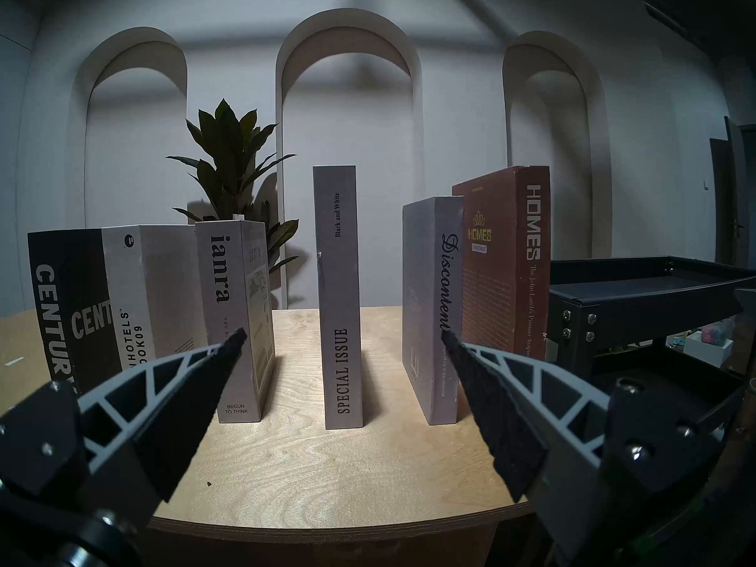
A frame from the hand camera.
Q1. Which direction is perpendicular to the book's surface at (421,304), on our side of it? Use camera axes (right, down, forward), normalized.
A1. x=-0.99, y=0.04, z=-0.14

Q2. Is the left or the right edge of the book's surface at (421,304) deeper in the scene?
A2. Left

